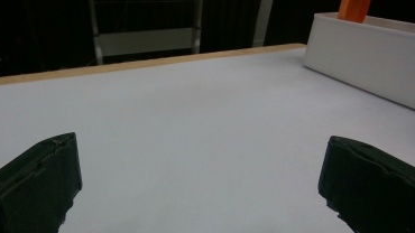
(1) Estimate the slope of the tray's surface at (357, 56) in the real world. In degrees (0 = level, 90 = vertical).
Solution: 86 degrees
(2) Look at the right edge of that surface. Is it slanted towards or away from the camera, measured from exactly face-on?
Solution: Towards
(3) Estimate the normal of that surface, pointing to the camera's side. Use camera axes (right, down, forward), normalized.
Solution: x=-0.84, y=0.25, z=-0.48
